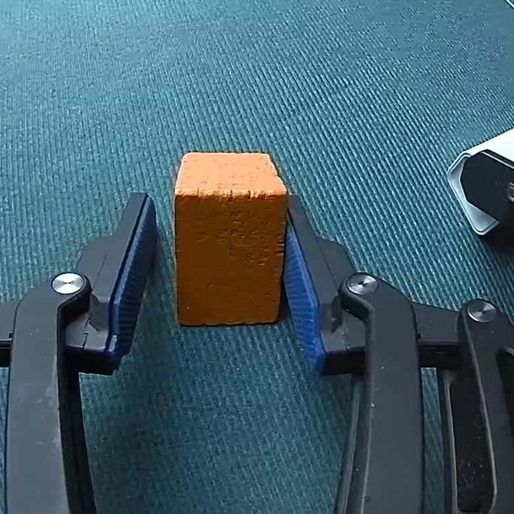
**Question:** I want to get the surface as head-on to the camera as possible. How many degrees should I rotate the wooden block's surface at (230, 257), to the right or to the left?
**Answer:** Turn it 3 degrees left

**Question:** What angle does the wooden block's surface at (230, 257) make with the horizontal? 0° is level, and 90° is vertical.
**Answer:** 45 degrees

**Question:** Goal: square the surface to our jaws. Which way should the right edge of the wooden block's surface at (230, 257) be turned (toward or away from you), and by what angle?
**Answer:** Turn it 1 degree away from me

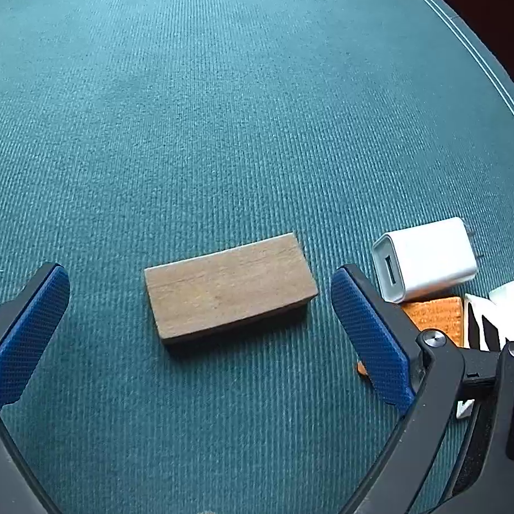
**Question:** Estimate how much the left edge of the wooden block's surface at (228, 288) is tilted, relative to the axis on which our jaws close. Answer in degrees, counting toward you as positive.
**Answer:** 0

